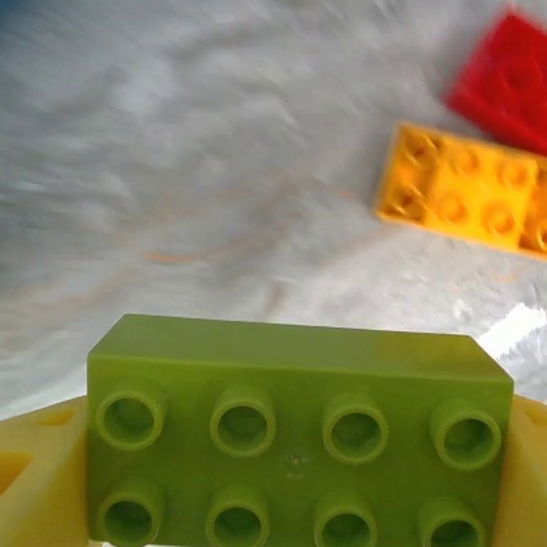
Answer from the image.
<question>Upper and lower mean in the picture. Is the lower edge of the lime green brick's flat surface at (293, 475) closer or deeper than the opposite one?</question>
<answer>deeper</answer>
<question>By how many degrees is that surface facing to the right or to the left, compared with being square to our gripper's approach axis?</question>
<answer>0 deg</answer>
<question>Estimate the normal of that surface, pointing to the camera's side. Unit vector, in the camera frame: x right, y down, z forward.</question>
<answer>[-0.04, 0.21, -0.98]</answer>
